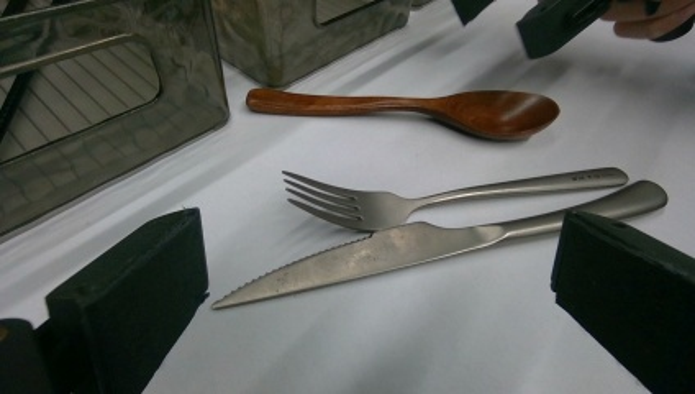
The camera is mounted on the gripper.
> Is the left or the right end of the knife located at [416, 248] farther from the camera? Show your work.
Ends: right [666, 194]; left [210, 292]
Axis, left to right (right, down, forward): (0.96, -0.17, 0.20)
Result: Right.
